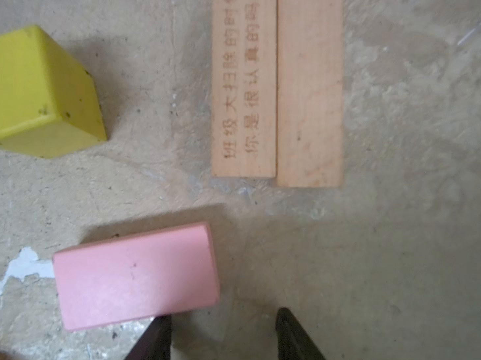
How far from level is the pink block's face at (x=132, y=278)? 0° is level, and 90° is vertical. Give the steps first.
Normal (right, down, forward): x=0.07, y=-0.05, z=-1.00
Up: x=0.06, y=-0.07, z=-1.00
Result: 1°
